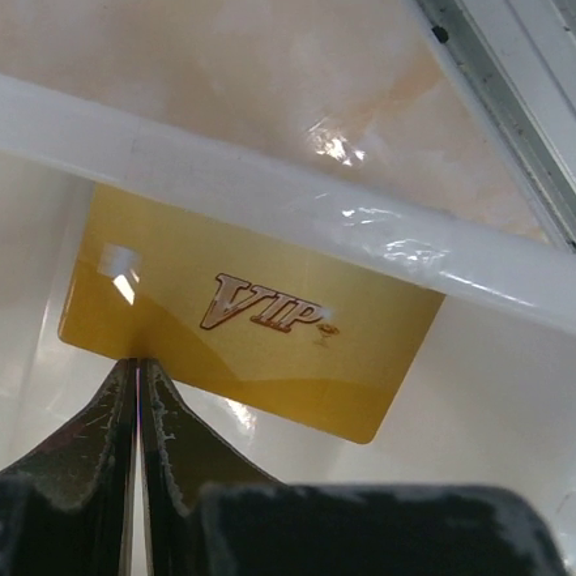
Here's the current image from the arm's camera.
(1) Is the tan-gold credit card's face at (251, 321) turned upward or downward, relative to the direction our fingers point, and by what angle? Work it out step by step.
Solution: Normal (right, down, forward): [0.03, 0.30, -0.95]
Fingers: [-0.15, -0.76, 0.63]
Result: 32° up
